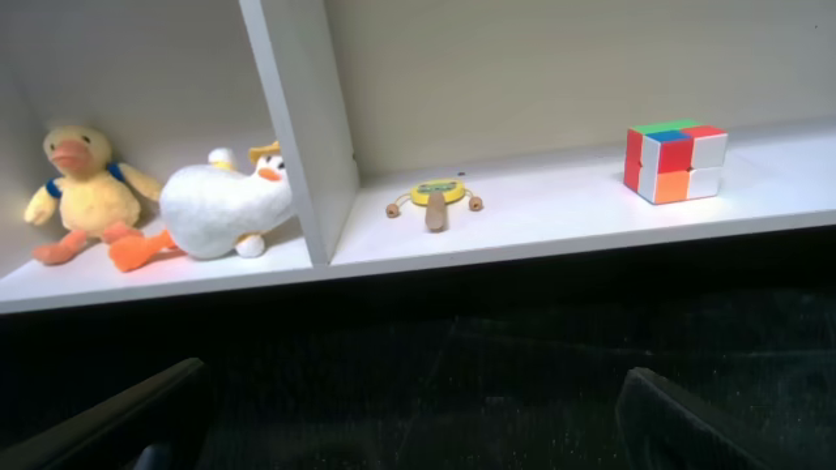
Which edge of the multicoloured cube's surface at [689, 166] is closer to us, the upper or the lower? The upper edge
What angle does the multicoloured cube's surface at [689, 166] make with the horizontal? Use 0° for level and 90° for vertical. 88°
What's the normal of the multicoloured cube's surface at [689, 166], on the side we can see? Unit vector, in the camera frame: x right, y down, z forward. x=0.02, y=0.49, z=-0.87
